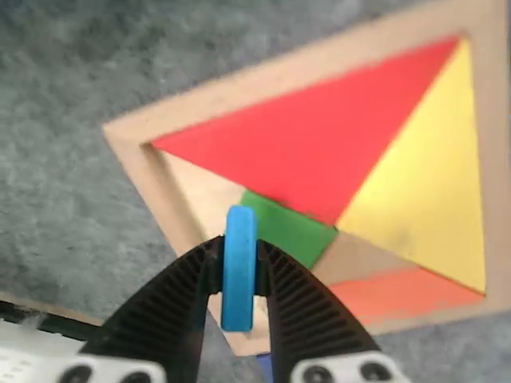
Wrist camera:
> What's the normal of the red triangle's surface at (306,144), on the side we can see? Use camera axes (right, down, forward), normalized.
[-0.05, 0.49, -0.87]
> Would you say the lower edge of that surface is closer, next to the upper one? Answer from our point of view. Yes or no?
no
